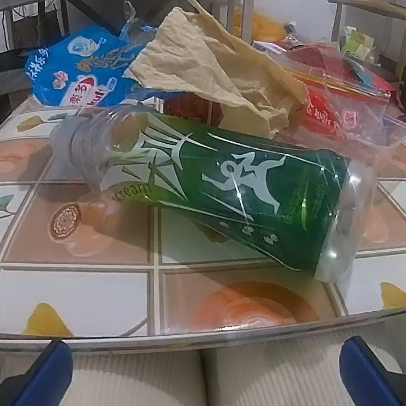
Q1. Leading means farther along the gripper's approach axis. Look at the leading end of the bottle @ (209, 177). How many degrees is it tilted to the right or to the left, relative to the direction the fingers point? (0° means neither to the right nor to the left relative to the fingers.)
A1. to the left by 62 deg

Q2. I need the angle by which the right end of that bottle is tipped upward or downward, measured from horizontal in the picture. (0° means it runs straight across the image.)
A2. downward by 19 deg

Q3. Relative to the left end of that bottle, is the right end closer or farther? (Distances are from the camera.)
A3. closer

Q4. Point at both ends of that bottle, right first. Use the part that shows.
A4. (362, 235) and (52, 131)

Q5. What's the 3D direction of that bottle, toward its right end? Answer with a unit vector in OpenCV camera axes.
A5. (0.85, 0.32, -0.43)

